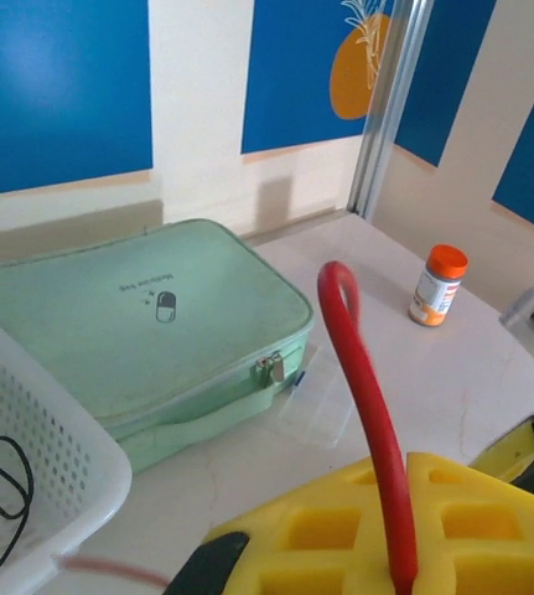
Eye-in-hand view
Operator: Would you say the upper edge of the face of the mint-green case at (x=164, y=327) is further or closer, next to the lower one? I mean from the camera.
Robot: further
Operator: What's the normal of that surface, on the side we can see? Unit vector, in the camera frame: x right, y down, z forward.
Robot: [0.12, -0.74, -0.66]
